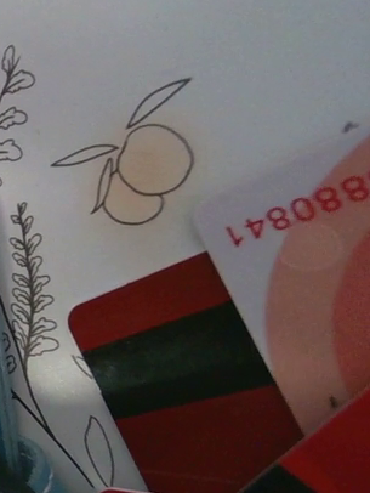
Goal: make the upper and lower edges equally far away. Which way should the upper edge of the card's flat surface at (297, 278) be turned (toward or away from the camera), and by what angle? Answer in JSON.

{"turn": "away", "degrees": 9}

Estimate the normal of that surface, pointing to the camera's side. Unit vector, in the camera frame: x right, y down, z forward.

x=-0.27, y=0.11, z=-0.96

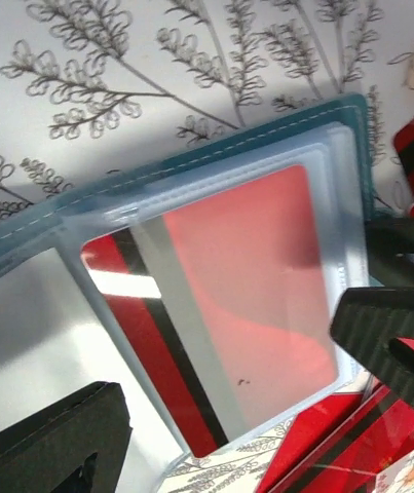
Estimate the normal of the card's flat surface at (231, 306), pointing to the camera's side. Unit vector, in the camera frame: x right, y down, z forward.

x=0.25, y=0.45, z=-0.85

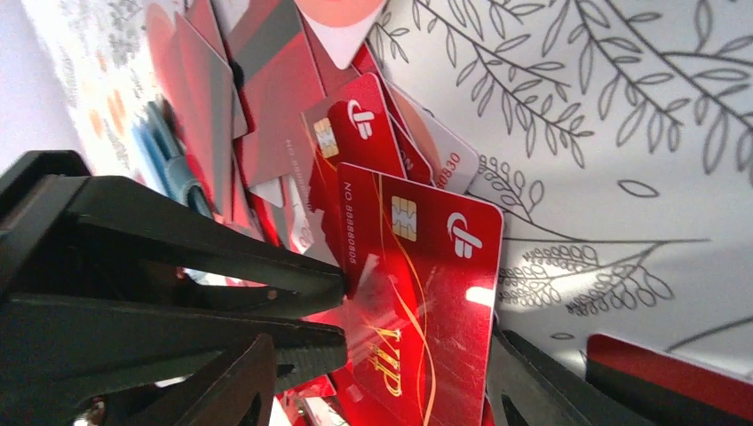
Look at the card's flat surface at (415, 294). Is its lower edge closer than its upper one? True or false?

False.

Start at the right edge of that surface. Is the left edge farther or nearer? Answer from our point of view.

Farther.

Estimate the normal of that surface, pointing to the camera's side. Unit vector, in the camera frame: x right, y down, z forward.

x=-0.72, y=0.28, z=-0.63

